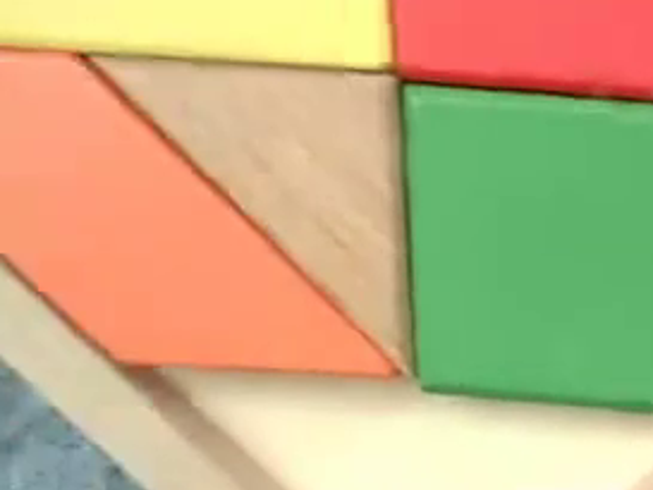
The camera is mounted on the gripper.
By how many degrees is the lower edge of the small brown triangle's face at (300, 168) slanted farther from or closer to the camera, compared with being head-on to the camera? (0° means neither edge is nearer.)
4° farther

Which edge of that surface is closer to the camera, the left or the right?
Right

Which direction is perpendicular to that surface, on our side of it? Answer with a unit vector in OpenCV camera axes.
[-0.40, 0.12, -0.91]

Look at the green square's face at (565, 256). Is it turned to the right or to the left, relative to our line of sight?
Left

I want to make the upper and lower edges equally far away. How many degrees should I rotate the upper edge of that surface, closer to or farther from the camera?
Turn it 6° farther from the camera

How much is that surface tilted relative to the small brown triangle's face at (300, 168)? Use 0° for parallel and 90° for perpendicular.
1°

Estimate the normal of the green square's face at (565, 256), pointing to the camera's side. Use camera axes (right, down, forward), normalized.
[-0.40, 0.11, -0.91]

